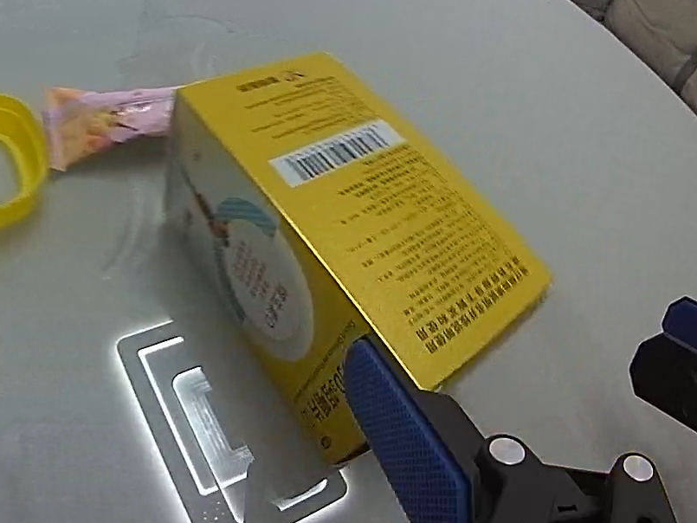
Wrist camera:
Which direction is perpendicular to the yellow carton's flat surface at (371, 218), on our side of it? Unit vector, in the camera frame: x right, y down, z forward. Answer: (0.29, -0.54, -0.79)
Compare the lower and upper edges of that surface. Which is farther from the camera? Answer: Upper.
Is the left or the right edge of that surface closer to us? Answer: Left.
